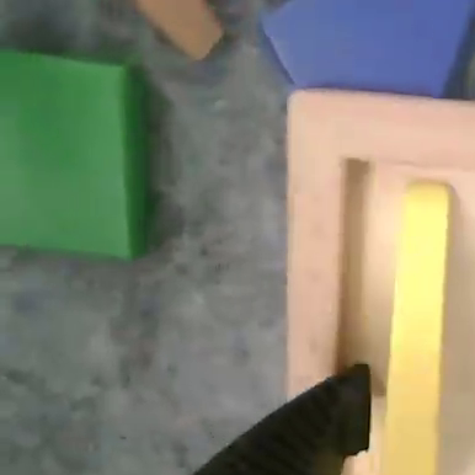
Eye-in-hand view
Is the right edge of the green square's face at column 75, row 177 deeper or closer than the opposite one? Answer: Closer
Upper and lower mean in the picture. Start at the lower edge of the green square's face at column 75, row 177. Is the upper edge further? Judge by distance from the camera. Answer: No
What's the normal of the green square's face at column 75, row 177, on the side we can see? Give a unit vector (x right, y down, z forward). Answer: (-0.20, 0.32, -0.93)
